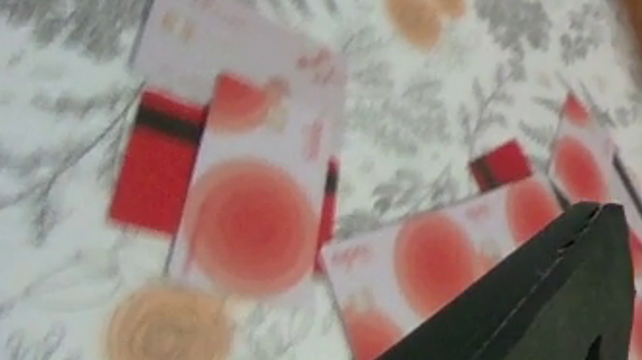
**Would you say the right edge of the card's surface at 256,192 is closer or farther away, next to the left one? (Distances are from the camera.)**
Farther away.

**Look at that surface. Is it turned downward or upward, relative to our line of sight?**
Up.

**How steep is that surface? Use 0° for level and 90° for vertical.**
2 degrees.

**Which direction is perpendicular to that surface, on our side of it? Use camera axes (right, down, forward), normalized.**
[0.65, -0.34, -0.68]

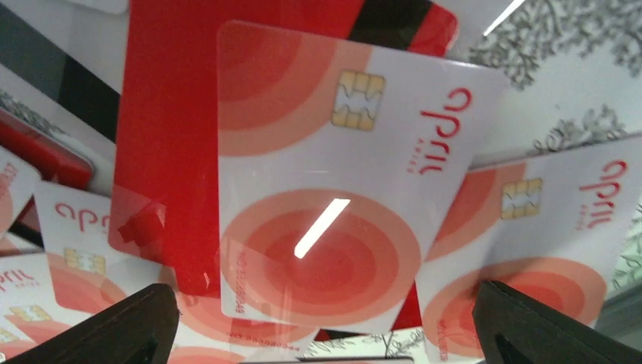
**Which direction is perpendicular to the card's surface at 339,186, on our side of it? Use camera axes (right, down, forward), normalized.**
[-0.03, 0.55, -0.84]

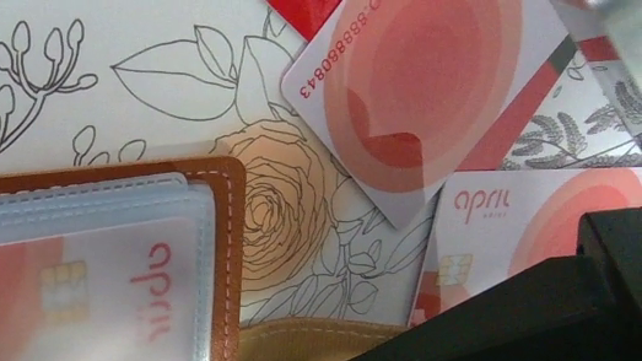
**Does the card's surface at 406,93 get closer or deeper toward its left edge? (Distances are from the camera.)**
Closer.

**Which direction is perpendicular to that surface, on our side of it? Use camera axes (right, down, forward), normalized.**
[0.63, 0.21, -0.75]

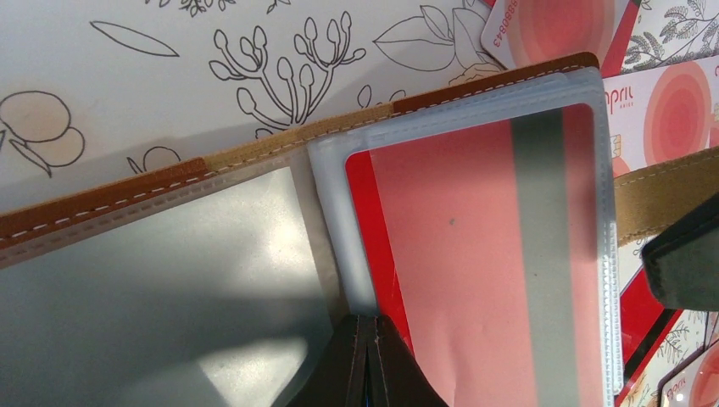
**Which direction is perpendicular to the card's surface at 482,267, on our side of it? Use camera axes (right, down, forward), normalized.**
[-0.03, 0.32, -0.95]

